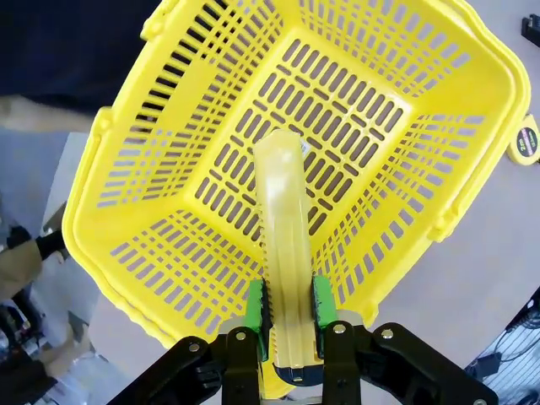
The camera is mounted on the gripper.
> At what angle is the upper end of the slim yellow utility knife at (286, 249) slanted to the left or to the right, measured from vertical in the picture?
to the left by 5°
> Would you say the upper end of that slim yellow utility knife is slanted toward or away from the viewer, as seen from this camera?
toward the viewer
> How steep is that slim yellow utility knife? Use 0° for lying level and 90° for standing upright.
1°
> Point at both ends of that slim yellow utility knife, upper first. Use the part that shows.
(274, 130) and (296, 368)
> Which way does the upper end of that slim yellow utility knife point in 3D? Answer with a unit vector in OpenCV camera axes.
x=-0.10, y=-0.98, z=-0.18
